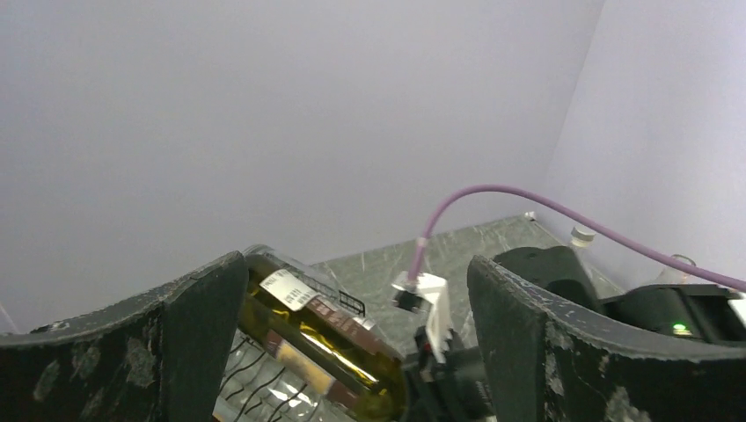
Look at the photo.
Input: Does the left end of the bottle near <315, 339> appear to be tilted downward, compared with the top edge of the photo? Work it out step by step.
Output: Ends: left <233, 270>; right <402, 412>
Result: nope
